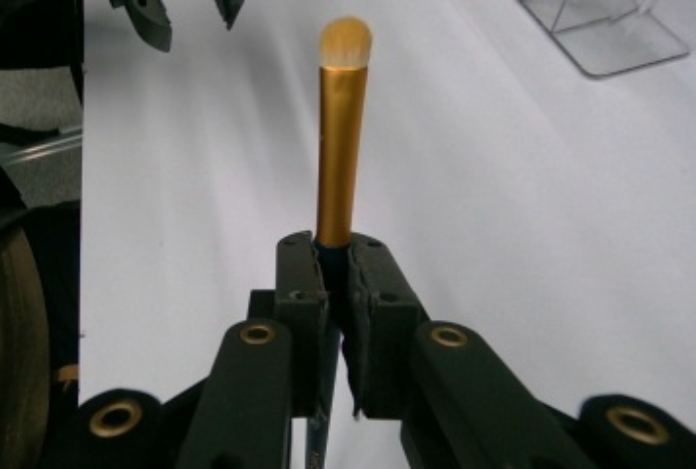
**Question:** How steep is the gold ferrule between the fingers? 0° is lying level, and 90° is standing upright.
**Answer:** 66°

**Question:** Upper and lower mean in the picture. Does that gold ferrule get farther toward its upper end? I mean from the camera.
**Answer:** Nope

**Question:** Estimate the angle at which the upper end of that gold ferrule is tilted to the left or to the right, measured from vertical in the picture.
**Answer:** Right by 4°

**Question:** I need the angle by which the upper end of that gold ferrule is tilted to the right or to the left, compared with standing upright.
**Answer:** Right by 8°

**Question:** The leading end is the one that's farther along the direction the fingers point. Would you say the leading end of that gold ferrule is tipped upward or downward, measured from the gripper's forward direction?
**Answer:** Down

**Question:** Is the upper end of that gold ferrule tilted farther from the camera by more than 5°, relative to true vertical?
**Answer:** Yep

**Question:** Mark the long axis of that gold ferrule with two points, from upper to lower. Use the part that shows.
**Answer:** (x=346, y=66) and (x=333, y=247)

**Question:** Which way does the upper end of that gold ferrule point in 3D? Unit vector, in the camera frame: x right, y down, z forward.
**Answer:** [0.08, -0.79, -0.61]

